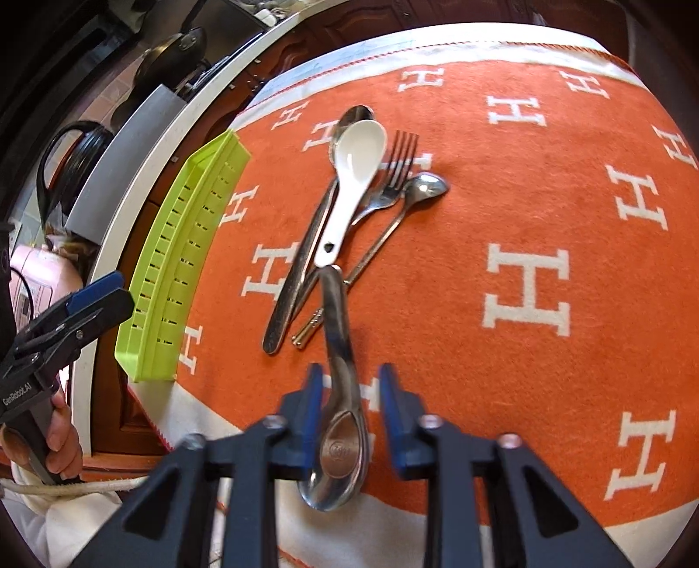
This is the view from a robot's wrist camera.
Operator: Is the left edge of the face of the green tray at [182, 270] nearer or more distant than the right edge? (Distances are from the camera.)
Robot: nearer
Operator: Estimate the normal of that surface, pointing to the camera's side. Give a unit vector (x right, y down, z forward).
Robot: x=0.92, y=0.07, z=-0.40
